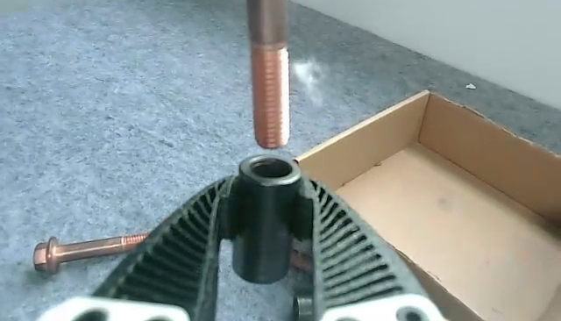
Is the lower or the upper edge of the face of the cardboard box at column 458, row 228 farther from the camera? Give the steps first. Normal (right, down, forward): x=0.07, y=-0.74, z=-0.67
Result: the upper edge
